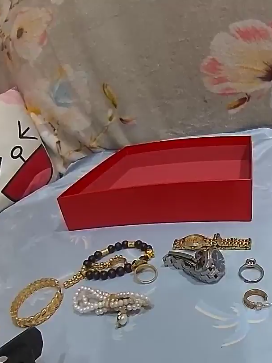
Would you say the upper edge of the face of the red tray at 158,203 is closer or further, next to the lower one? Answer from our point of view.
closer
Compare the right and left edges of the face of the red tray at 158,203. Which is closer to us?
right
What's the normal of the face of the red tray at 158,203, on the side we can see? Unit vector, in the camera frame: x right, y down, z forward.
(-0.34, 0.36, -0.87)
